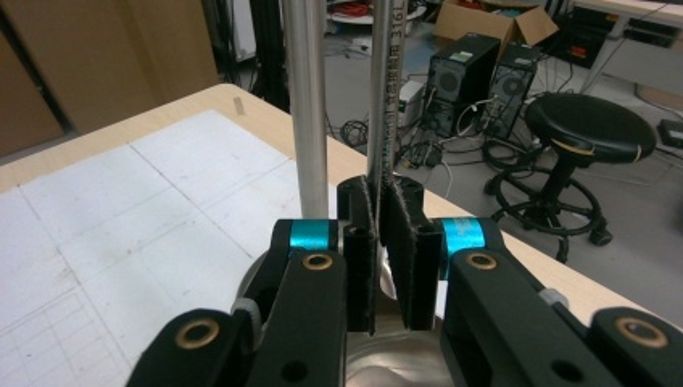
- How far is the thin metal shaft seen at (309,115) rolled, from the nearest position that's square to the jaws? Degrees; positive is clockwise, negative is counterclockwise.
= -1
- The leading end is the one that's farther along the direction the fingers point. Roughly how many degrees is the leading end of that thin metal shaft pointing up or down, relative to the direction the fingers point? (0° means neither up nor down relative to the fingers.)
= 69 degrees down
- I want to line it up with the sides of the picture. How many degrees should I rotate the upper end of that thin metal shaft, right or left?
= turn it 4 degrees right
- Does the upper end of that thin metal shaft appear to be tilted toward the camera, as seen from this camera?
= yes
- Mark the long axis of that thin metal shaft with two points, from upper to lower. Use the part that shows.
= (301,0) and (315,217)
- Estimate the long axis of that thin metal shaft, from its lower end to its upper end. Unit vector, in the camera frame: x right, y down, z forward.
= x=0.00, y=-0.78, z=-0.63
